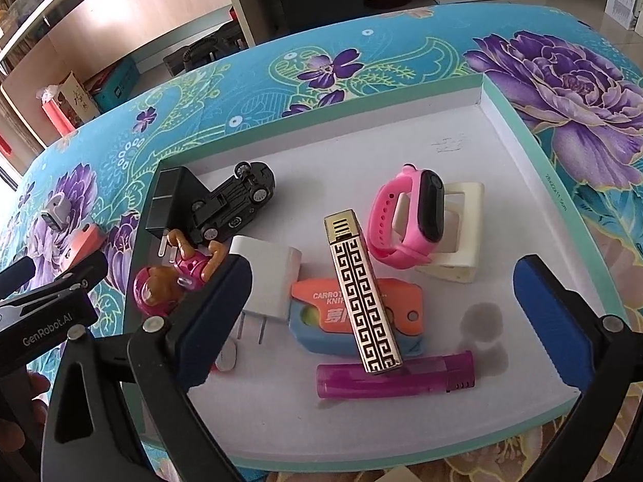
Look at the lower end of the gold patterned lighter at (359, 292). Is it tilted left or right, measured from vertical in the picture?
Right.
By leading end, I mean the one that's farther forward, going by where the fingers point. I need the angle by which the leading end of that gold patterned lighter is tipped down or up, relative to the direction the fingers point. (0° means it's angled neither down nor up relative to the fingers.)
Up by 36 deg.
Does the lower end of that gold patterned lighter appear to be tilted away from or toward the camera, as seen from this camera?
Toward.
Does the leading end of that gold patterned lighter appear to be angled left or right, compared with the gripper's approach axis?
Left.
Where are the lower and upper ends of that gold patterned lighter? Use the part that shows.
(384, 371) and (337, 212)
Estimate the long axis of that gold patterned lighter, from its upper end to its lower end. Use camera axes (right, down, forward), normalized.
x=0.19, y=0.87, z=-0.46
